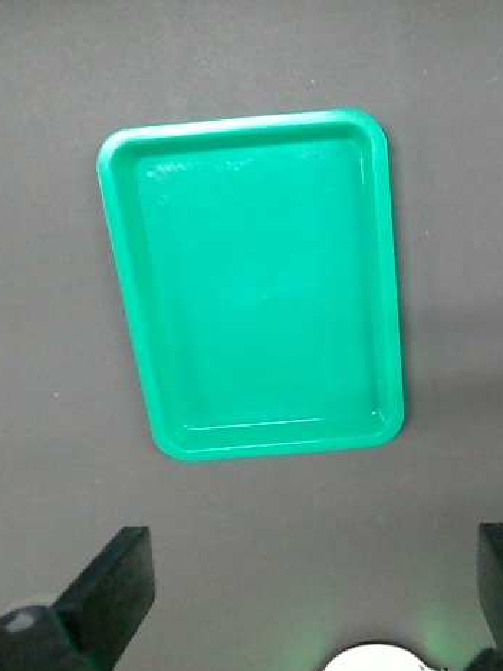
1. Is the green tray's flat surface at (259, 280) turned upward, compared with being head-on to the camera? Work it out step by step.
Normal (right, down, forward): (-0.16, 0.27, -0.95)
Result: No
